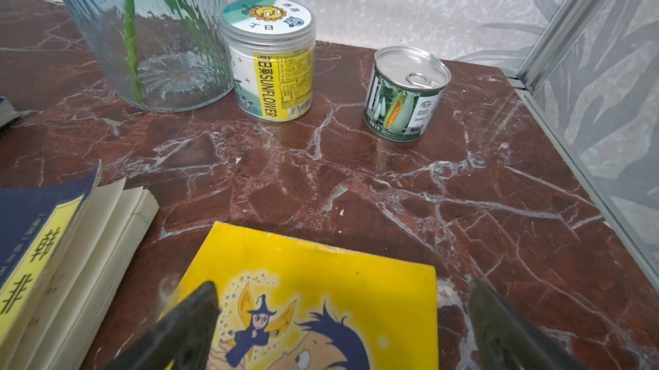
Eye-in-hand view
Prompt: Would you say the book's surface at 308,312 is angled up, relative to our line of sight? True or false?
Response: true

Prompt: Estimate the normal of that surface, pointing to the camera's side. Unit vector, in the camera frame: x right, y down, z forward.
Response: [0.04, -0.55, -0.83]

